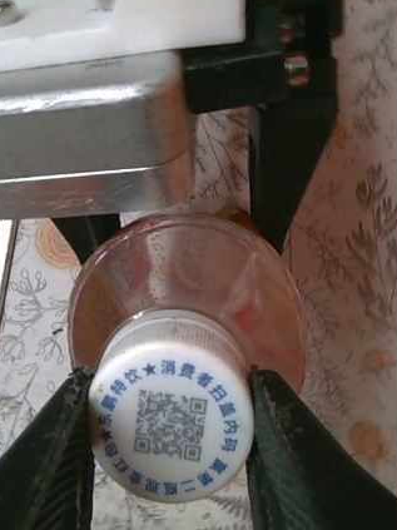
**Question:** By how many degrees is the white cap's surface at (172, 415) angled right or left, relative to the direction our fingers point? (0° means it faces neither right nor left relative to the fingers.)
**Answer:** left by 7 degrees

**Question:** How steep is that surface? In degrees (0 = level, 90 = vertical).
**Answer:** 25 degrees

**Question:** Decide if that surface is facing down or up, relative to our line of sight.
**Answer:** down

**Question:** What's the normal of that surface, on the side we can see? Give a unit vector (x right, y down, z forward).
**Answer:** [-0.05, 0.25, -0.97]

